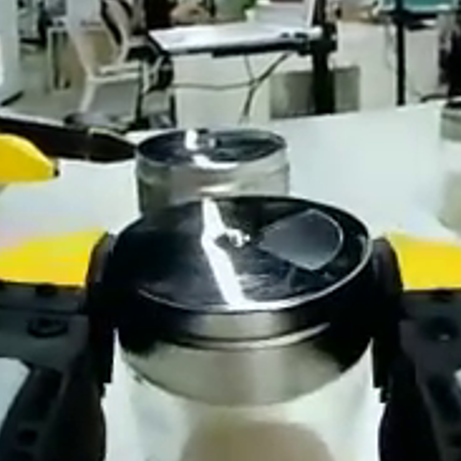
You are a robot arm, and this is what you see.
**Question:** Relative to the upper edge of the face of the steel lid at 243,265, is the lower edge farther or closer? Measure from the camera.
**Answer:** closer

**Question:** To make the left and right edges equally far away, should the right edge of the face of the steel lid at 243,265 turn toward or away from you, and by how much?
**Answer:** turn it 5° away from me

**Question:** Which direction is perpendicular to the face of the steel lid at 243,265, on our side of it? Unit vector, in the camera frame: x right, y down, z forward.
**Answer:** [-0.06, -0.87, -0.49]

